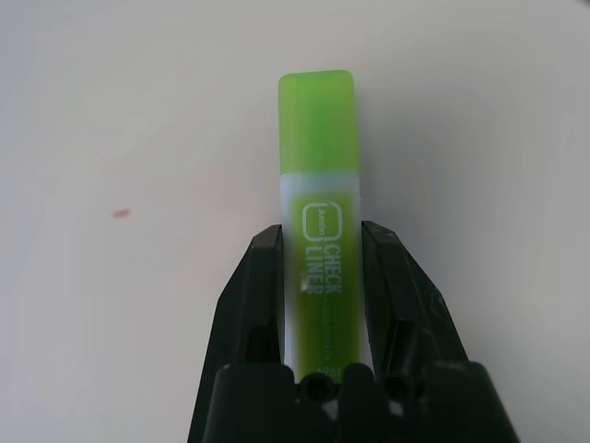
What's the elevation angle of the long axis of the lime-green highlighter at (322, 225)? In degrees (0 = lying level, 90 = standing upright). 0°.
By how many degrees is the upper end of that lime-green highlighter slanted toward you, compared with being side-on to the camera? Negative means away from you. -6
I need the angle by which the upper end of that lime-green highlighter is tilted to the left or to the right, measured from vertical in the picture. To the left by 2°.
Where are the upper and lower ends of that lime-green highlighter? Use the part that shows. (315, 71) and (329, 379)
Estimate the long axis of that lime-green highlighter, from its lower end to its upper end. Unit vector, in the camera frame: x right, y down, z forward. [-0.04, -0.99, 0.09]
